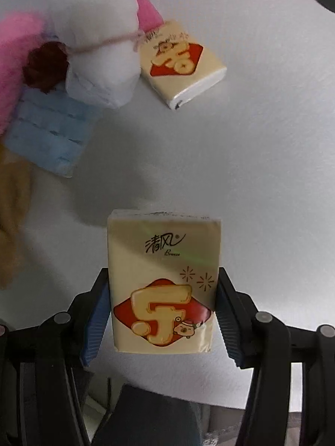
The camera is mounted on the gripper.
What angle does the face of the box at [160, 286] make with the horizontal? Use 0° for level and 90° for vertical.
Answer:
12 degrees
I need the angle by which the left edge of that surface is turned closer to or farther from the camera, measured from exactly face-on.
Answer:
farther by 2 degrees
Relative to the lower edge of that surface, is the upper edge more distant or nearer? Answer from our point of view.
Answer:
nearer
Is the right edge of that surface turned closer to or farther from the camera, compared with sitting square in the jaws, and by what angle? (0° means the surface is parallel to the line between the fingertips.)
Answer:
closer by 1 degree
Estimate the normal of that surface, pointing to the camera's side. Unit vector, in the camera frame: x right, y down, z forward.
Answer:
[0.01, 0.08, -1.00]
